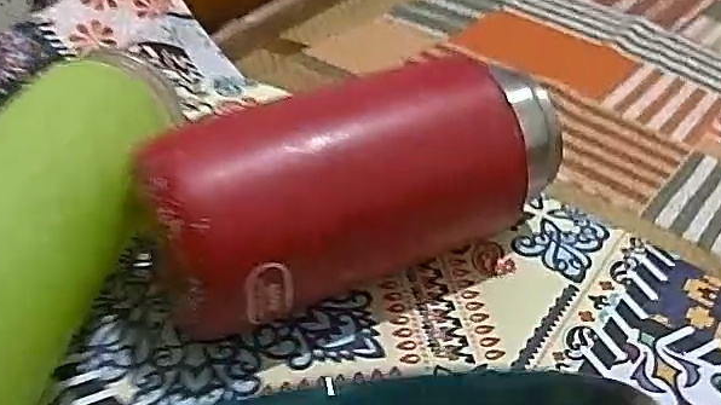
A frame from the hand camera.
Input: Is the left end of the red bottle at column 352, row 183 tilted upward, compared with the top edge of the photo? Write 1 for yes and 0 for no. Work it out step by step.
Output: Ends: left column 149, row 258; right column 558, row 118
Result: 0
